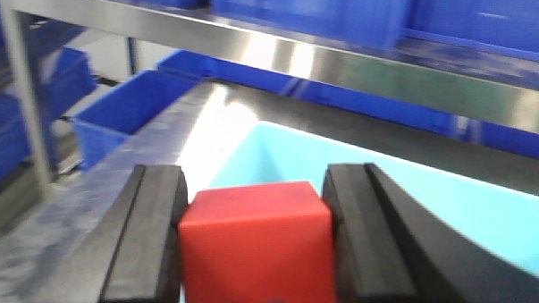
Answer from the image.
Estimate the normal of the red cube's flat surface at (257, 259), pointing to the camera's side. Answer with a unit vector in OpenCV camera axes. x=0.04, y=0.31, z=-0.95
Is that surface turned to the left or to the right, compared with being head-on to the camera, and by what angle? Right by 1 degree.
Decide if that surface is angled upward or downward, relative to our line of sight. Down.
